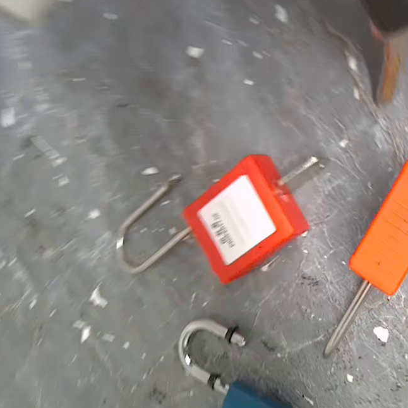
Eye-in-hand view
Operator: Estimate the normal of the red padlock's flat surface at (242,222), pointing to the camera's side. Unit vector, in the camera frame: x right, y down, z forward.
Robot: (-0.57, 0.08, -0.82)
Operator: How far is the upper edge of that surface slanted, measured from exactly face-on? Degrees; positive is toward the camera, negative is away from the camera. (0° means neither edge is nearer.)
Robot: 8
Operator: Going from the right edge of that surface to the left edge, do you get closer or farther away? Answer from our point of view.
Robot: Farther away.
